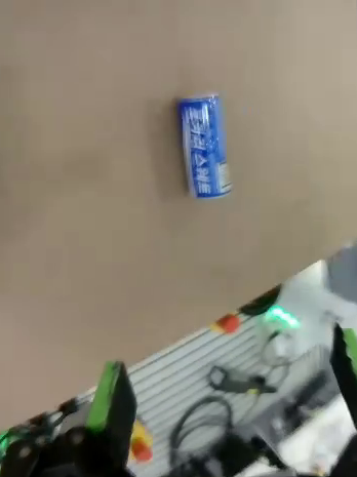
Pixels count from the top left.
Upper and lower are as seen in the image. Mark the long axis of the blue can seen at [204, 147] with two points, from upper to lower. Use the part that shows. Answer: [198, 96] and [210, 198]
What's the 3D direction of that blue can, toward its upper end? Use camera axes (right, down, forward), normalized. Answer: [-0.15, -0.92, -0.36]
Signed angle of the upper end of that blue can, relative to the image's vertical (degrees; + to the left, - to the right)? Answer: 7
